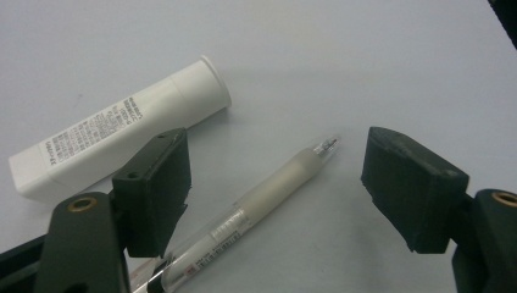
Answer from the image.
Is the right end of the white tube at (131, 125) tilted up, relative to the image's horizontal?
yes

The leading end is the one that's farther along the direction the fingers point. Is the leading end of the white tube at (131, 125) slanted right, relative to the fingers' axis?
yes

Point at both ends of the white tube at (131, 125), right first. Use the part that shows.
(219, 75) and (17, 190)

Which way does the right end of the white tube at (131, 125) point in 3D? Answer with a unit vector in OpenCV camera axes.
(0.82, -0.53, 0.19)

